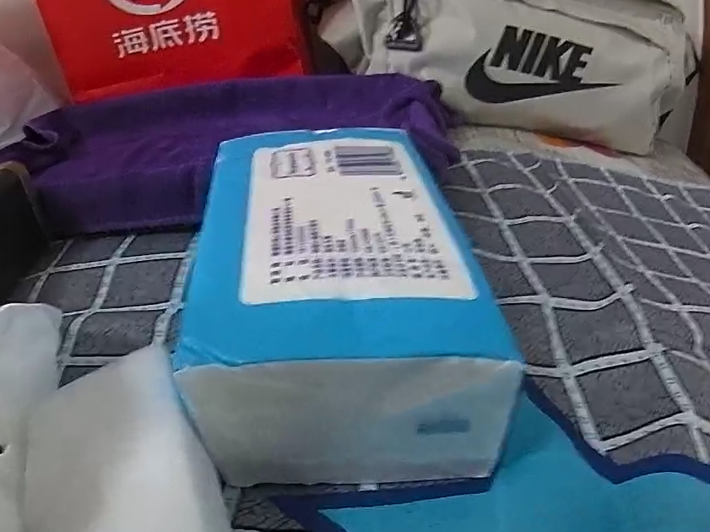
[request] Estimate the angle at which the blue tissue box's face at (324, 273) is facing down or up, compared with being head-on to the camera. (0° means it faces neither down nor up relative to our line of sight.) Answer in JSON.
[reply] {"direction": "up", "degrees": 54}
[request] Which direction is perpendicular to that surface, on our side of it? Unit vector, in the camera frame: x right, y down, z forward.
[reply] [0.00, -0.82, -0.58]
